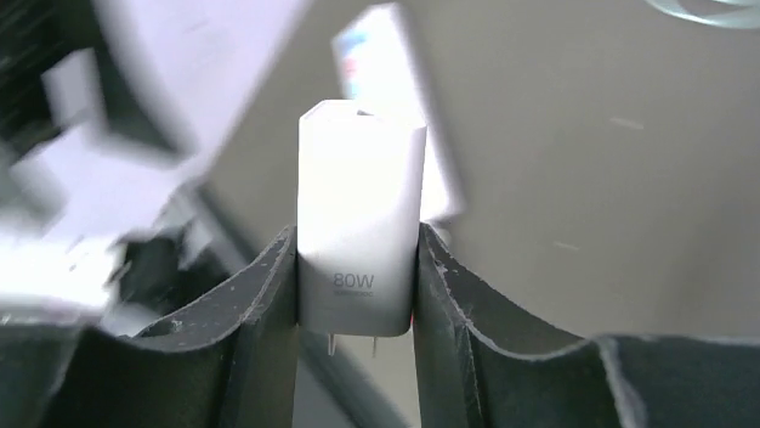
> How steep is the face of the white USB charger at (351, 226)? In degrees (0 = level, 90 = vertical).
53°
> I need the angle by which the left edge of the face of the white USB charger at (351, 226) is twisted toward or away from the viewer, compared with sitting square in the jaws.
2° away from the viewer
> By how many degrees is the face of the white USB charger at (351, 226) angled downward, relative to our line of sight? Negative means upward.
18
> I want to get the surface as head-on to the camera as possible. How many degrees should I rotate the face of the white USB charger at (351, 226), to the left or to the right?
turn it 4° to the right
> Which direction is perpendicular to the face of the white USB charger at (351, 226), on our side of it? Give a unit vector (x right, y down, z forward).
[-0.01, 0.28, -0.96]
